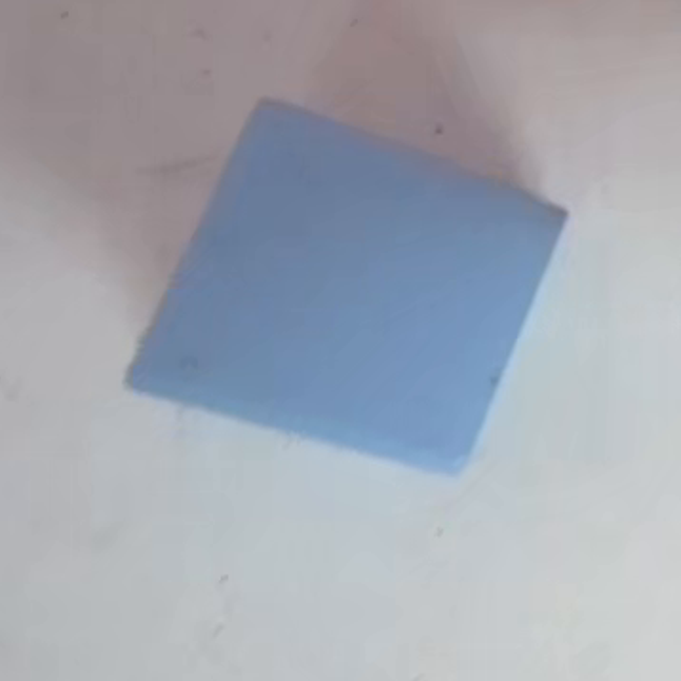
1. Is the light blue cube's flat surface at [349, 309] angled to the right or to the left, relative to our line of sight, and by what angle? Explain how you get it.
Normal (right, down, forward): (-0.05, 0.04, -1.00)
Result: Left by 3 degrees.
